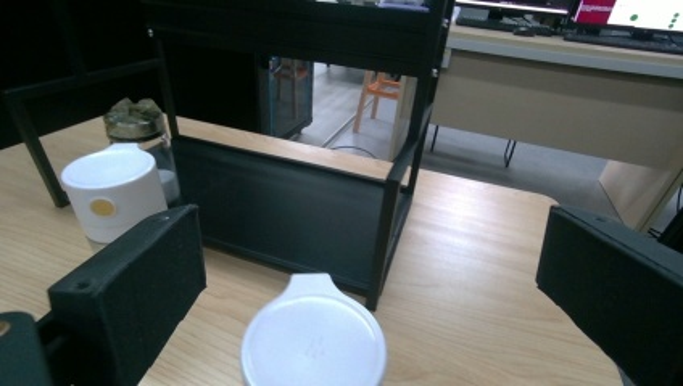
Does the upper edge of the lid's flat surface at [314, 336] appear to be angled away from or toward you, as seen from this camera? away
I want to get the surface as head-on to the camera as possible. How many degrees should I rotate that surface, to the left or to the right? turn it left by 1 degree
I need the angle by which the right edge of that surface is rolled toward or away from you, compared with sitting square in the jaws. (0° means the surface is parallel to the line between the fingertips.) away by 3 degrees
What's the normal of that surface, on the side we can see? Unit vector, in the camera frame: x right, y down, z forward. x=0.07, y=-0.84, z=-0.54
